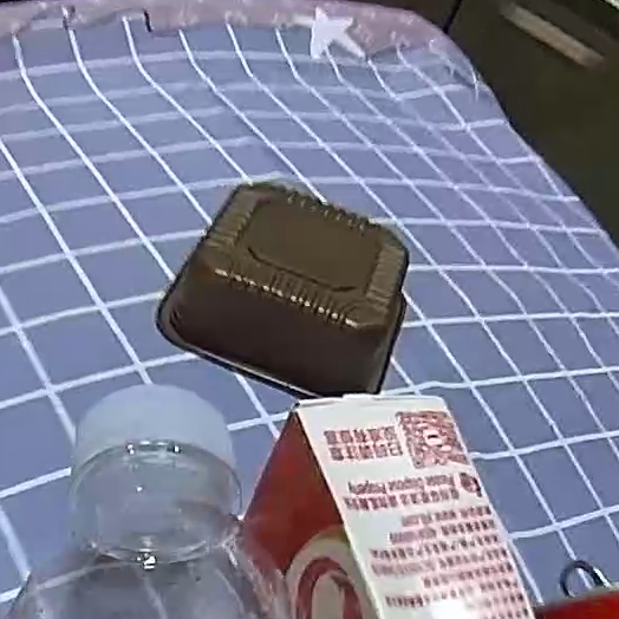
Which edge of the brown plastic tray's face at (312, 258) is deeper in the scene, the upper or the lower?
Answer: The upper edge.
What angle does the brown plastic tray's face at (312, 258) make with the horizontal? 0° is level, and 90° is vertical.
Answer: 5°.
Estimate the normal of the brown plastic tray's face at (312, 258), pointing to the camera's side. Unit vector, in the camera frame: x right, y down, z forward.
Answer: (0.26, -0.63, -0.73)
